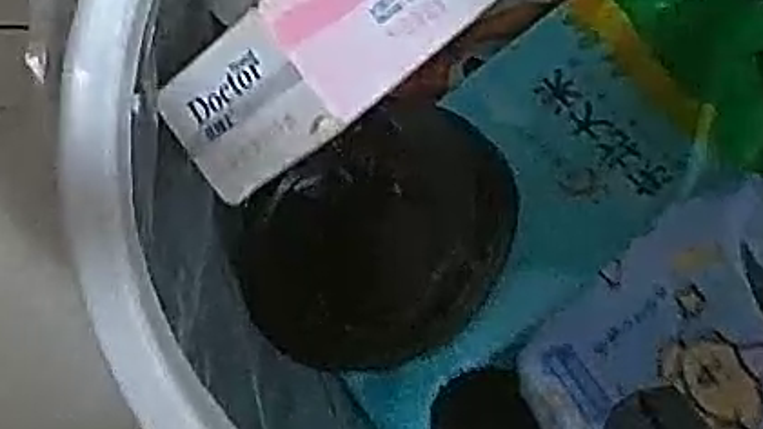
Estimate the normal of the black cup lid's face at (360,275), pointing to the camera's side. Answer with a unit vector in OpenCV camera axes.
(-0.21, 0.20, -0.96)

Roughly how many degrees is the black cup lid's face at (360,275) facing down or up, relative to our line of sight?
15° down

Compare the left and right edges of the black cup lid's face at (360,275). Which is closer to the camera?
right

